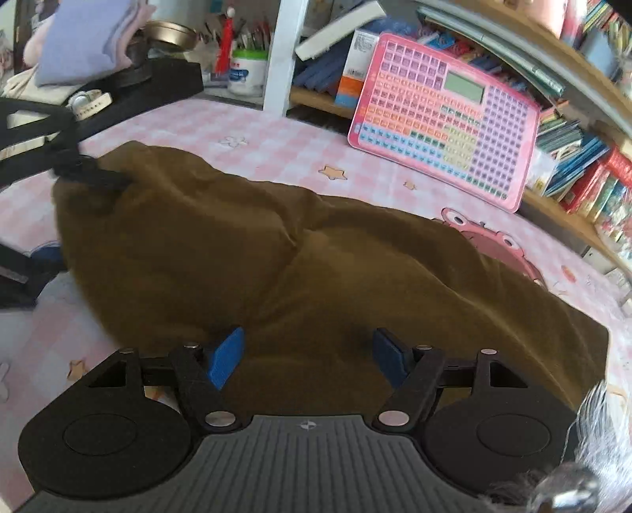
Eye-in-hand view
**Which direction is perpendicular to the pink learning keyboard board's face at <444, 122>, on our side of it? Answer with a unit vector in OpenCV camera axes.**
x=-0.10, y=0.25, z=-0.96

